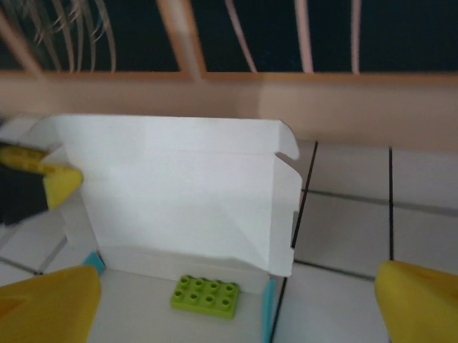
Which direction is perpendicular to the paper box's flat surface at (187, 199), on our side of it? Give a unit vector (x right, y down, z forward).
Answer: (-0.21, 0.45, -0.87)
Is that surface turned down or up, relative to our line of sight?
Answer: down
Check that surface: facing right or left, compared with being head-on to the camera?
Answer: left
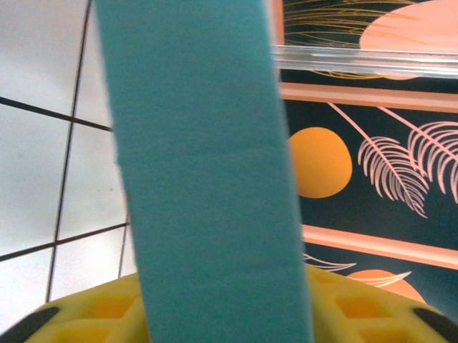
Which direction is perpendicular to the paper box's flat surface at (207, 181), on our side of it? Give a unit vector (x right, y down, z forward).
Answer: (0.07, 0.06, -1.00)
